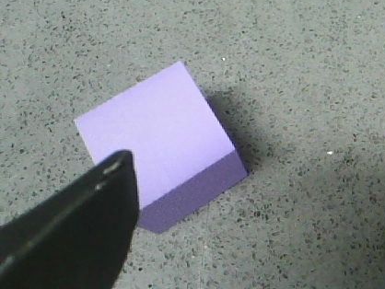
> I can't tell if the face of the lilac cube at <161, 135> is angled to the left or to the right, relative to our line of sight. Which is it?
left
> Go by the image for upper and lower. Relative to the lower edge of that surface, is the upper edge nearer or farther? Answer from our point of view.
farther
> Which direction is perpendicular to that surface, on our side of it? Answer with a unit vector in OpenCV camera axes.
(-0.20, -0.26, -0.94)
